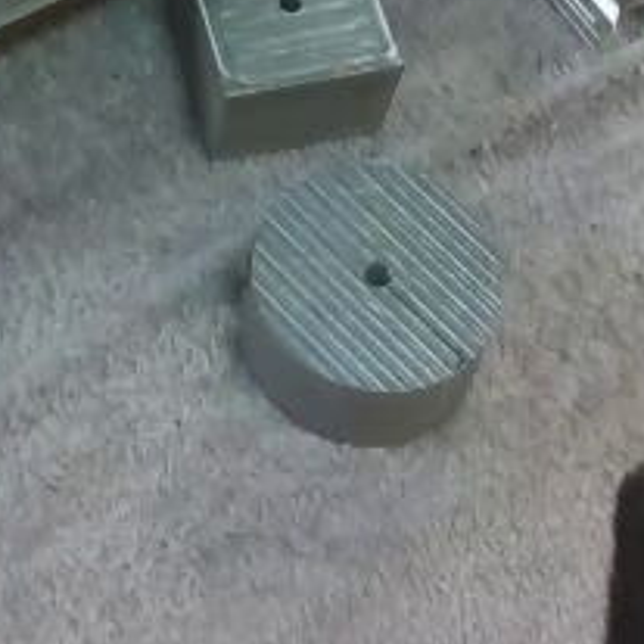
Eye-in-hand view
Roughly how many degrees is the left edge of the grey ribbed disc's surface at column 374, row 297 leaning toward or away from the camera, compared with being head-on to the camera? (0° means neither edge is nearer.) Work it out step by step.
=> Normal (right, down, forward): x=0.11, y=-0.39, z=-0.91
Result: Toward by 8°
